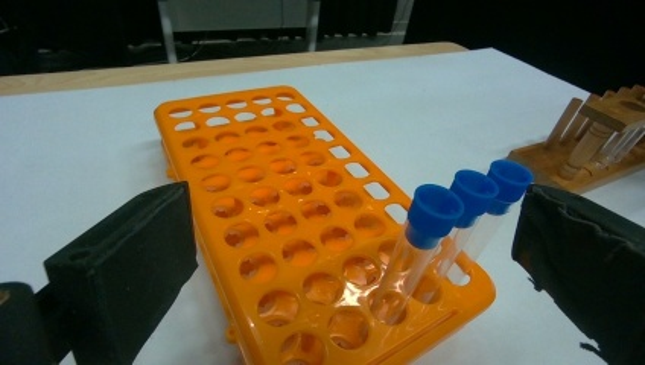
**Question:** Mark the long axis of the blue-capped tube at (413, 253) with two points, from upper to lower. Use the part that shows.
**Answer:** (444, 188) and (380, 321)

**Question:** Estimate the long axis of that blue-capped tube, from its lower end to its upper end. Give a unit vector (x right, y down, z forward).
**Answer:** [0.07, -0.70, -0.71]

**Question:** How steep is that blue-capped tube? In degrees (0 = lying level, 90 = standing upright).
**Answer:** 85 deg

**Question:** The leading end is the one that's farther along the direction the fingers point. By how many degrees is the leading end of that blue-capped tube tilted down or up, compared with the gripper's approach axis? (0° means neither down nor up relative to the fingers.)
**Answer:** 62 deg down

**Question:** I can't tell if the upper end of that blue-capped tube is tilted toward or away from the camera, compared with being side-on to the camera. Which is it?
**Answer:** toward the camera

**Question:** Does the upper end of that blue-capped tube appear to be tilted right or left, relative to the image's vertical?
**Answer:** right

